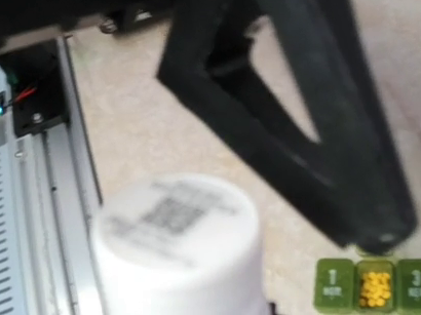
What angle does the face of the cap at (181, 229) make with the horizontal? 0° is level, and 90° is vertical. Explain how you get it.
Normal (right, down, forward): [-0.08, -0.87, -0.48]
Up: [-0.25, -0.55, -0.80]
Result: 28°
